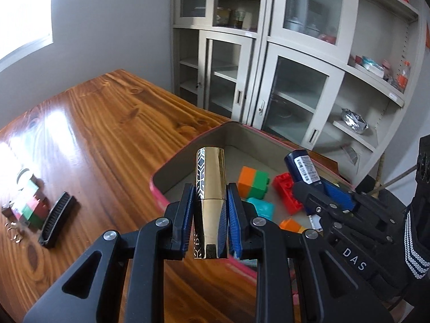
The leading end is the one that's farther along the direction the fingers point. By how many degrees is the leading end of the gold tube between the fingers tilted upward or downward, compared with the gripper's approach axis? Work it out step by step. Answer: Ends: upper (210, 147); lower (210, 258)
Axis, lower to upper (right, down, forward): (-0.02, -0.86, 0.51)
Fingers: (-0.05, -0.36, 0.93)
Result: Upward by 38°
